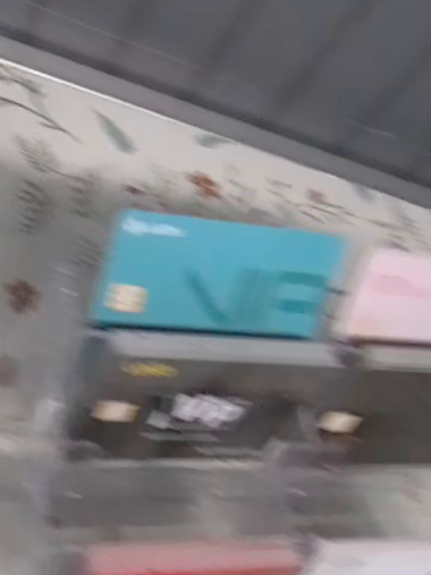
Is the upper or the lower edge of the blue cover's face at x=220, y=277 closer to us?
Upper
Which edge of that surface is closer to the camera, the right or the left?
Left
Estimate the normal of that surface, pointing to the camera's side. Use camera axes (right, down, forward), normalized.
(0.54, 0.35, -0.77)
